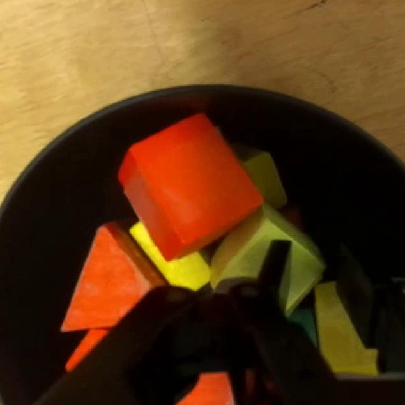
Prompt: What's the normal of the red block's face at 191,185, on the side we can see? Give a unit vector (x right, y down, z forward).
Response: (0.14, -0.27, -0.95)

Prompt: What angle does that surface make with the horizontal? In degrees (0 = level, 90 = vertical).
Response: 31°

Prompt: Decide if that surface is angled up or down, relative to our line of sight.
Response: up

